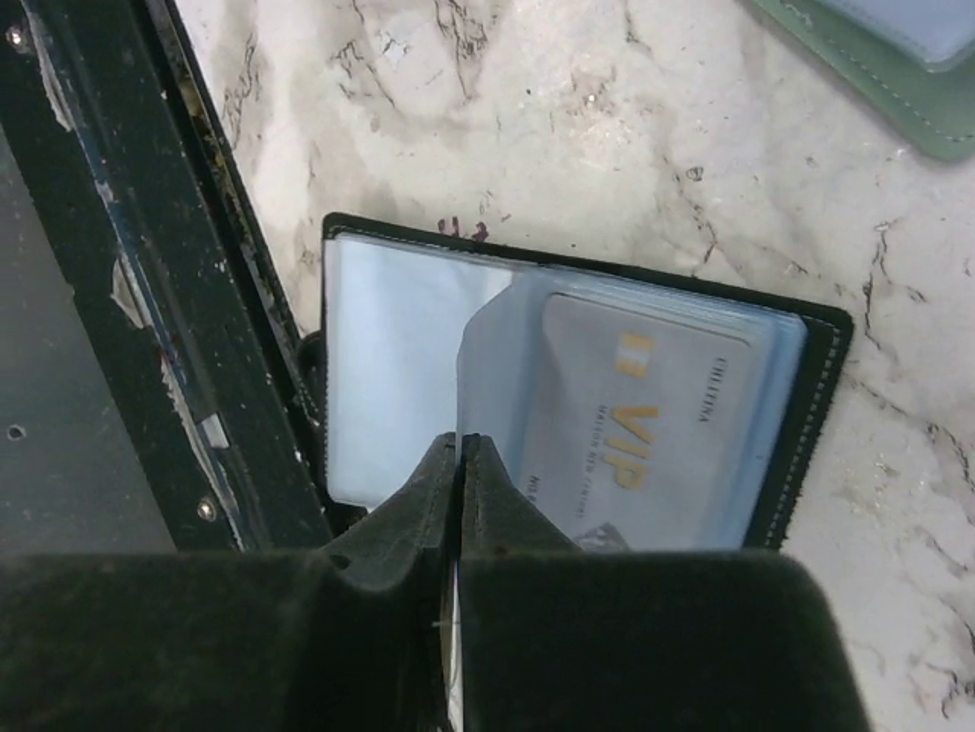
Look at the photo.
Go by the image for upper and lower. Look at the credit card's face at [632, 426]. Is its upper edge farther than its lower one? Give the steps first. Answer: Normal (right, down, forward): [-0.37, 0.29, -0.88]
Result: Nope.
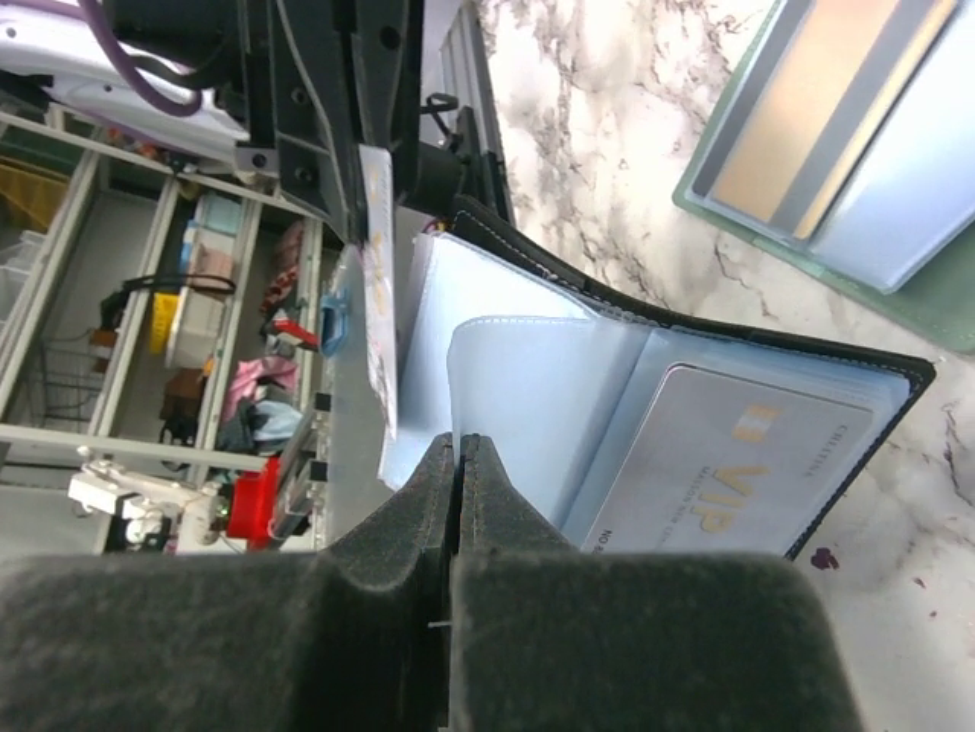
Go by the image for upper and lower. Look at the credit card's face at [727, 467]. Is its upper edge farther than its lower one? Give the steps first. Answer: Normal (right, down, forward): [-0.25, 0.44, -0.86]
Result: Nope.
